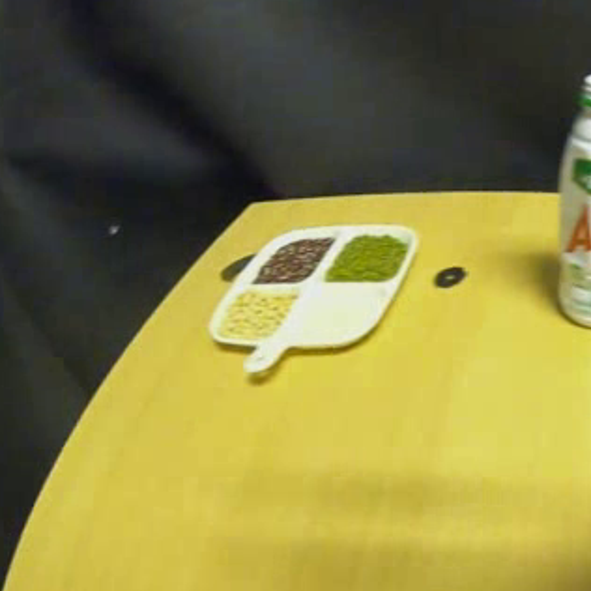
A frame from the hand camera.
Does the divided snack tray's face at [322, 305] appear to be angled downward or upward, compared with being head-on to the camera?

Up.

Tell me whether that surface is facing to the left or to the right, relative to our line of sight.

Left.

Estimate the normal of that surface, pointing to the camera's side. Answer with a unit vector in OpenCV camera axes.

[-0.31, -0.76, -0.57]

